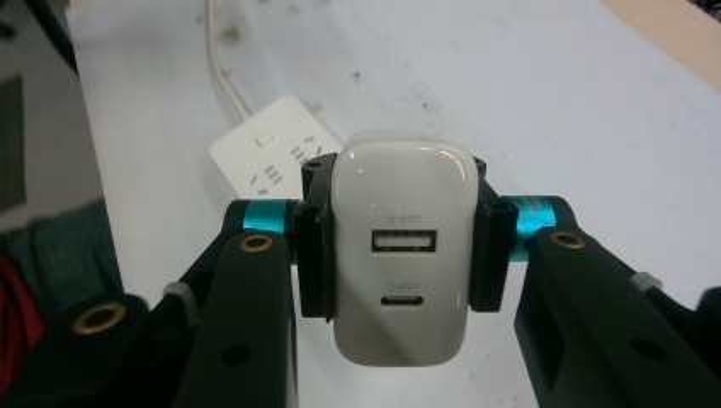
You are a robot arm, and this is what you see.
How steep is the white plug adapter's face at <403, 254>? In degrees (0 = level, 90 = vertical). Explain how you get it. Normal (right, down, forward): (-0.03, 0.22, -0.98)
Up: (-0.12, -0.41, -0.91)
Result: 37 degrees
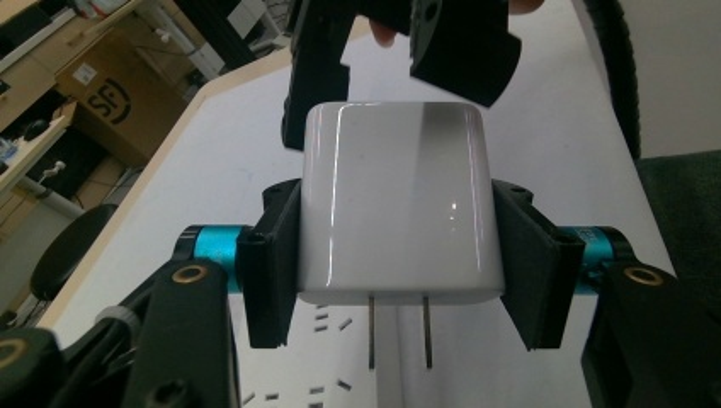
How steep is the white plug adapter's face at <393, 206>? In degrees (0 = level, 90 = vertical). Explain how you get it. Normal (right, down, forward): (-0.03, -0.34, -0.94)
Up: (-0.44, -0.60, -0.67)
Result: 32 degrees
